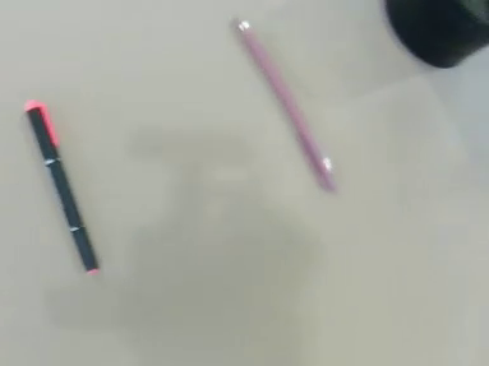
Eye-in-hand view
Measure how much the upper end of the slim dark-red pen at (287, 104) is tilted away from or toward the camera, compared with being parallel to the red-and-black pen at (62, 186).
2 deg toward
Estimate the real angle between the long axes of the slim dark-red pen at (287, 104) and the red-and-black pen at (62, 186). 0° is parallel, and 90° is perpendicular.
8 deg
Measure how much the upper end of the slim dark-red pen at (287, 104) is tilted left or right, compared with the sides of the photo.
29 deg left
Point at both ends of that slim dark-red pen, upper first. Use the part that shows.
(236, 20) and (332, 191)
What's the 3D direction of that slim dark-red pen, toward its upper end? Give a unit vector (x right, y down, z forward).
(-0.44, -0.90, 0.02)
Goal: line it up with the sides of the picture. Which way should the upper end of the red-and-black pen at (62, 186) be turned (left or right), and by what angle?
Turn it 20 deg right
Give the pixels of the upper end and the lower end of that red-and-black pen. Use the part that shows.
(31, 100) and (93, 272)
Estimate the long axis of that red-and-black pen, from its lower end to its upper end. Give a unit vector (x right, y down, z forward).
(-0.31, -0.95, 0.03)
